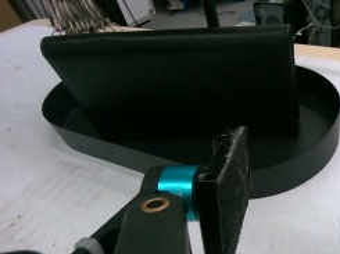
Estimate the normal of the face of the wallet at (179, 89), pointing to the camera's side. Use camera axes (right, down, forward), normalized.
[-0.34, 0.63, -0.70]
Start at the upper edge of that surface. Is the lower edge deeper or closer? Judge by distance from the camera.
deeper
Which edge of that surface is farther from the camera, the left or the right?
left
